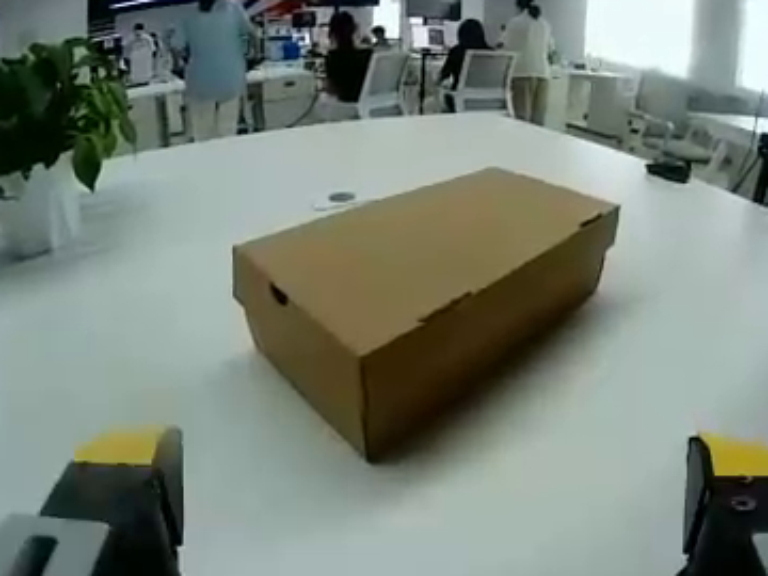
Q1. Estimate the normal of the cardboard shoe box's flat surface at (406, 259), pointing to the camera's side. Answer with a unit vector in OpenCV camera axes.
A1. [-0.03, -0.85, -0.53]

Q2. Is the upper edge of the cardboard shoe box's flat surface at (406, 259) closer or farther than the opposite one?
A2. farther

